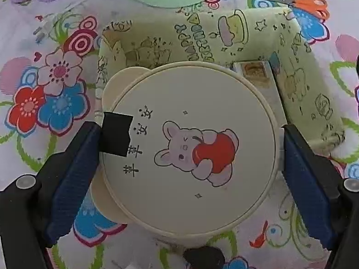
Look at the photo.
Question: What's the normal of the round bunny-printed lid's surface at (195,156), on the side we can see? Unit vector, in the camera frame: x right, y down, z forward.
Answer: (-0.14, -0.12, -0.98)

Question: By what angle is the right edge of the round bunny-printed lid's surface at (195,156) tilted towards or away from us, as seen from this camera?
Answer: Towards us by 5 degrees

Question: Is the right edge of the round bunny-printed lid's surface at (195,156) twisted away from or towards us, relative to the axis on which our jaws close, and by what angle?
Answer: Towards us by 7 degrees

